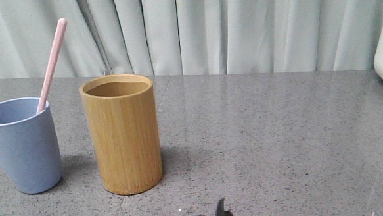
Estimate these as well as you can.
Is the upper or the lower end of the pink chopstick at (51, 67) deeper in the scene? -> Lower
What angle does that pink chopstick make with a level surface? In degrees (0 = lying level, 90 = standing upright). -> 60 degrees
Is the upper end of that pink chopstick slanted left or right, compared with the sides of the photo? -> Right
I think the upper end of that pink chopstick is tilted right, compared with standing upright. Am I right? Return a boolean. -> True
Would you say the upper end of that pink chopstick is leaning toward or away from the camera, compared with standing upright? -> Toward
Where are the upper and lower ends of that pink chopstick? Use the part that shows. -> (63, 18) and (39, 114)
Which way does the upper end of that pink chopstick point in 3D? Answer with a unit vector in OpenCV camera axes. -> (0.44, -0.78, -0.44)
